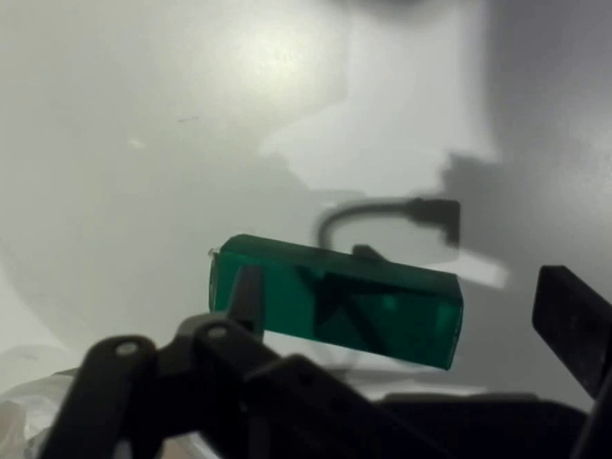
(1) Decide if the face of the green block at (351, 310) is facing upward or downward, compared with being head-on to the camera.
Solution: down
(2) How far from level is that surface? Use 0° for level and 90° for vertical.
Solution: 1°
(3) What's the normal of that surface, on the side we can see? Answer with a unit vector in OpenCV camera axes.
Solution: (-0.16, 0.24, -0.96)
